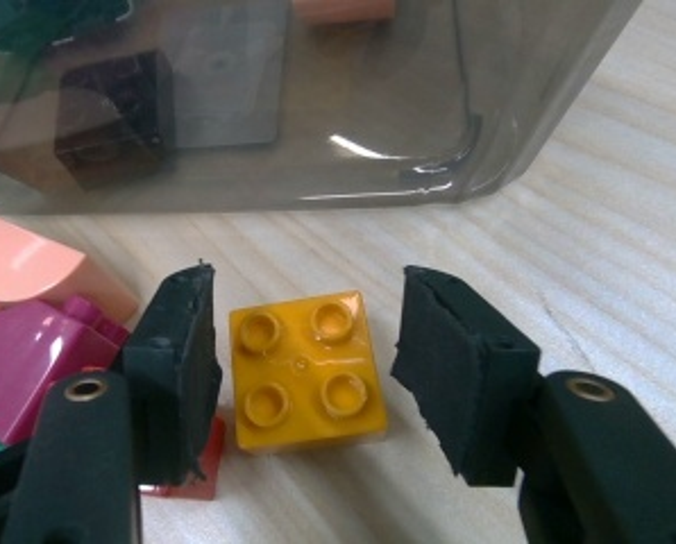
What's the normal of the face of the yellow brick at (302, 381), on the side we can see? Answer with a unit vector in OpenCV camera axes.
x=0.04, y=-0.40, z=-0.92
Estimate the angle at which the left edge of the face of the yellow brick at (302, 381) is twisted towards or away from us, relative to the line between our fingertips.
Away from us by 5 degrees
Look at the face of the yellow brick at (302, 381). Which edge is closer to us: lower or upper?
The lower edge
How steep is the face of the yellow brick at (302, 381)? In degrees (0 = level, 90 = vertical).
5 degrees
